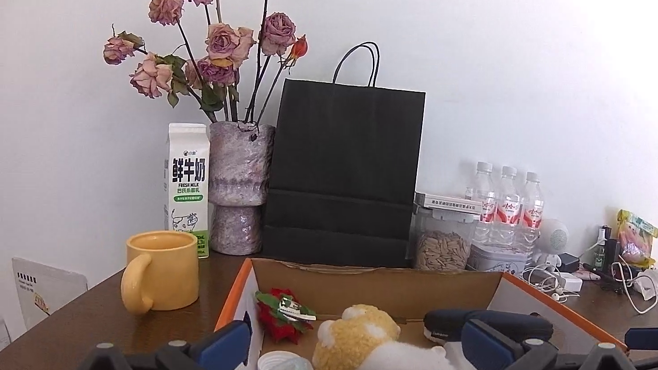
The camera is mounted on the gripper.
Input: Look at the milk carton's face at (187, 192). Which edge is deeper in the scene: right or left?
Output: The right edge.
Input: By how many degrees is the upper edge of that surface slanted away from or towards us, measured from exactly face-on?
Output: Towards us by 6°.
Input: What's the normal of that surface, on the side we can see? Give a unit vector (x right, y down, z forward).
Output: [0.57, 0.10, -0.82]
